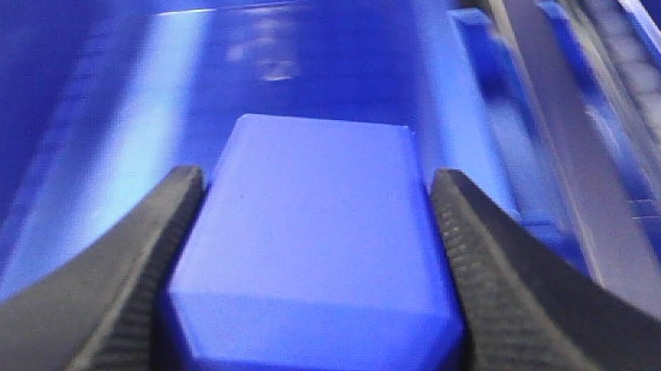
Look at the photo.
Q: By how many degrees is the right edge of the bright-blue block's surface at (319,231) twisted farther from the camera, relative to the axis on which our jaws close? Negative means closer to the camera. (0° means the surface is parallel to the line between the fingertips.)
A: 3
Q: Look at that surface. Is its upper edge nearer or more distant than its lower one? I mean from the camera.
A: More distant
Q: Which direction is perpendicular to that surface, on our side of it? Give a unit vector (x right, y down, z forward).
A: [0.08, -0.82, -0.57]
